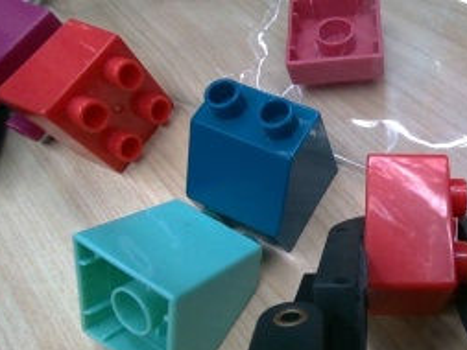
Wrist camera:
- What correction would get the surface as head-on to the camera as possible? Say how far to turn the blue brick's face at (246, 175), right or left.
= Turn it right by 39°.
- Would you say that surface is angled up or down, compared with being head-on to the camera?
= Down.
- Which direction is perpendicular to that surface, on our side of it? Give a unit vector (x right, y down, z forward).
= x=-0.63, y=0.26, z=-0.74
